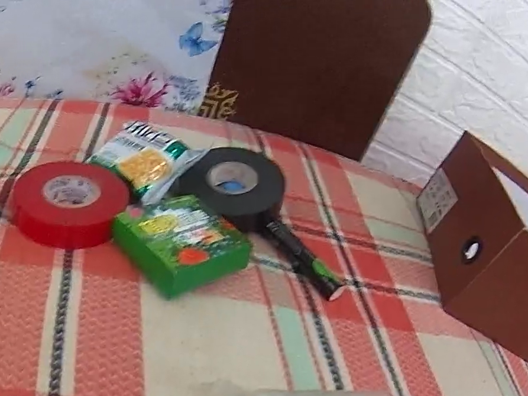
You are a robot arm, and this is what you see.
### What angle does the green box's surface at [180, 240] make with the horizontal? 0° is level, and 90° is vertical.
6 degrees

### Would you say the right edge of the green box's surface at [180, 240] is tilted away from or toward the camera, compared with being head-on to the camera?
away from the camera

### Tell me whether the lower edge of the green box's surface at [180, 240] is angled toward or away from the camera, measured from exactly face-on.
toward the camera

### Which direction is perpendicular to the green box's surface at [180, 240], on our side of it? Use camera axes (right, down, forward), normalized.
x=0.28, y=-0.84, z=-0.47

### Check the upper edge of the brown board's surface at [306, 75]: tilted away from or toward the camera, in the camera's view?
toward the camera

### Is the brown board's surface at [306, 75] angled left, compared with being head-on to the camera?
no

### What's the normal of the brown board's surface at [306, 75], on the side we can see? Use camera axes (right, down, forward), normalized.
x=0.20, y=0.51, z=-0.83

